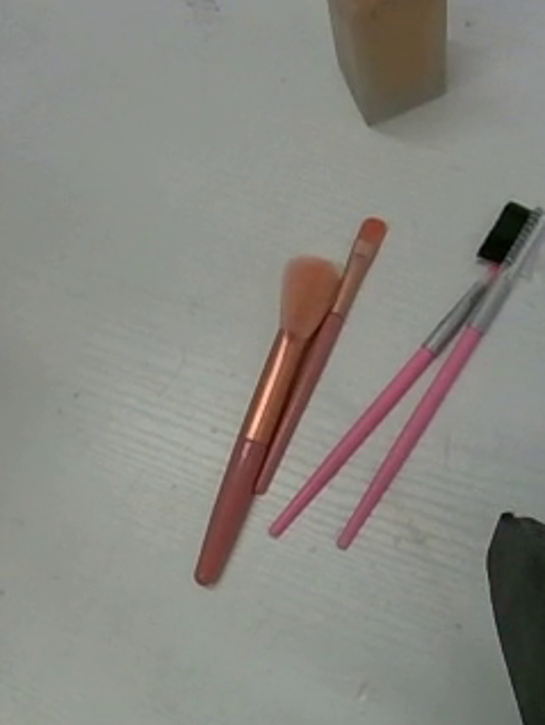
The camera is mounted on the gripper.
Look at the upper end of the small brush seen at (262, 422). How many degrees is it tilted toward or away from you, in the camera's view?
6 degrees away
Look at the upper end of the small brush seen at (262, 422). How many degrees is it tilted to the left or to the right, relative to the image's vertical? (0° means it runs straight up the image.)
20 degrees right
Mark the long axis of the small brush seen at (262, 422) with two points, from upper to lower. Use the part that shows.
(319, 258) and (203, 585)
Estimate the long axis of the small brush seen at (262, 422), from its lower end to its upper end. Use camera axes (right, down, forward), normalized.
(0.33, -0.93, 0.17)
